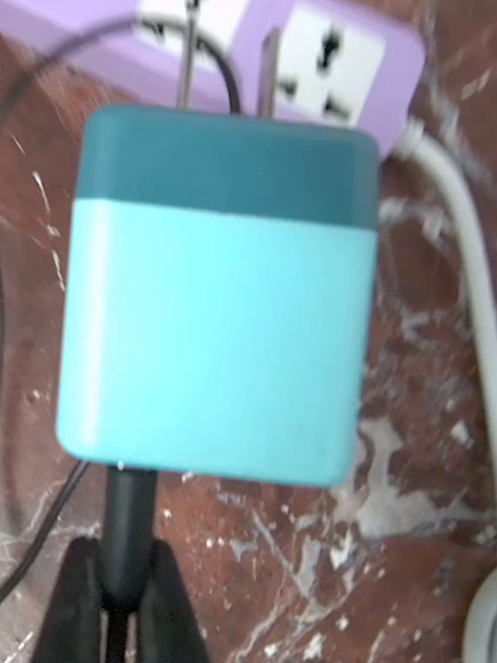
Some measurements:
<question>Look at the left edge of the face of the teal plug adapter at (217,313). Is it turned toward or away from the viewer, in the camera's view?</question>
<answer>Toward</answer>
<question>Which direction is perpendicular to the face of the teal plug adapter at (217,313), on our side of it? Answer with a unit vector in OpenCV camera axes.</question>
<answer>(0.22, 0.16, -0.96)</answer>
